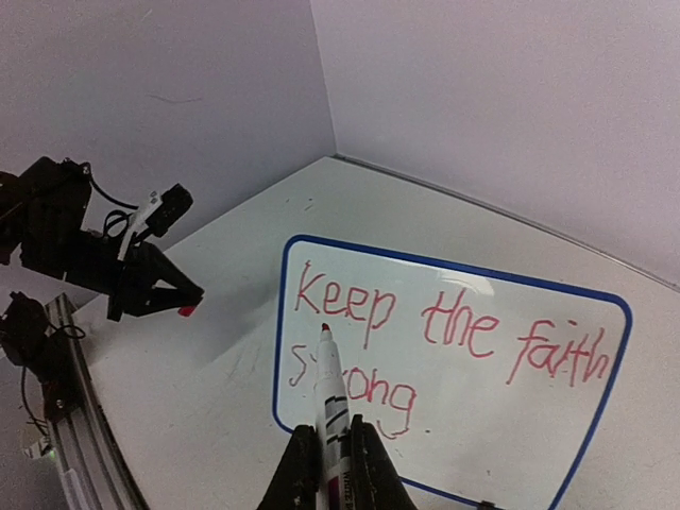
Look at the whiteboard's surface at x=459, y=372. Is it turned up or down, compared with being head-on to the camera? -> Down.
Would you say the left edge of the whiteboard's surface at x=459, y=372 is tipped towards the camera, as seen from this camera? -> No.
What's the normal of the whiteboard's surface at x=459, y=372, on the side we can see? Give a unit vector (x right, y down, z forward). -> x=-0.49, y=0.08, z=-0.87
